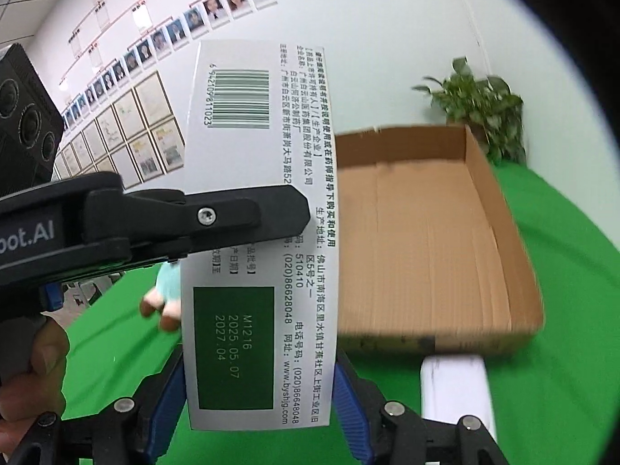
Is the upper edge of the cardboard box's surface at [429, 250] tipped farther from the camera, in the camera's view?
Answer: yes
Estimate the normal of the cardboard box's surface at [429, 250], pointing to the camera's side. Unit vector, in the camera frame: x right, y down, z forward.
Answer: x=-0.29, y=-0.68, z=-0.67
